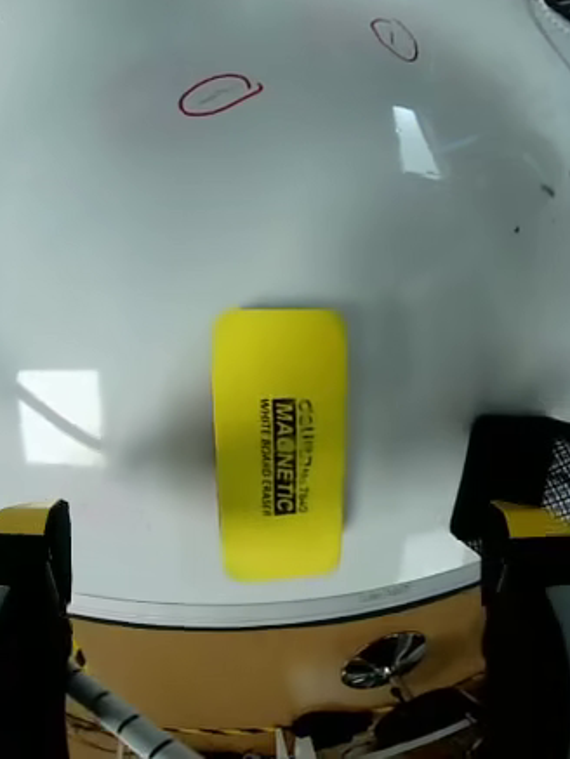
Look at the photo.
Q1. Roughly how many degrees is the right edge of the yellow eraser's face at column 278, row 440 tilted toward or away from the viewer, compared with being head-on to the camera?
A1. 7 deg away

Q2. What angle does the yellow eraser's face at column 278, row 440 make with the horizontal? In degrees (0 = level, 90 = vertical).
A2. 2 deg

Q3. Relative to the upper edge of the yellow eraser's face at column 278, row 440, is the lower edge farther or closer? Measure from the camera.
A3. farther

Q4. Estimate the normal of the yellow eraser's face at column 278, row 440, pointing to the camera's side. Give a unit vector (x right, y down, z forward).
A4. (0.14, 0.08, -0.99)

